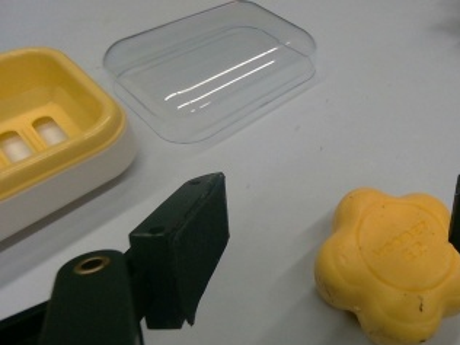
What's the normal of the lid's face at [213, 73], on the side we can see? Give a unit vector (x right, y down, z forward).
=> [-0.11, -0.62, -0.78]
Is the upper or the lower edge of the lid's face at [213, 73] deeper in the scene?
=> the upper edge
